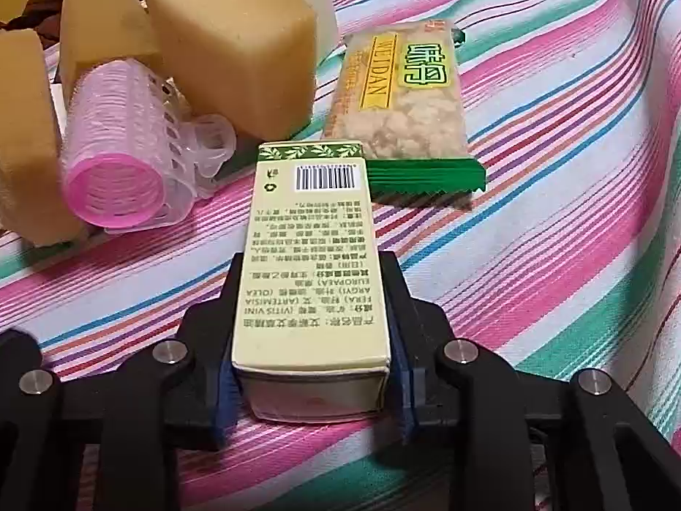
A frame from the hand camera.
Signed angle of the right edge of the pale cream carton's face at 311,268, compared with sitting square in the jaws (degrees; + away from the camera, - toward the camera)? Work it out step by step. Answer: Normal (right, down, forward): [-0.01, -0.62, -0.78]
Line between the fingertips: [1.00, -0.01, 0.07]
Result: -4
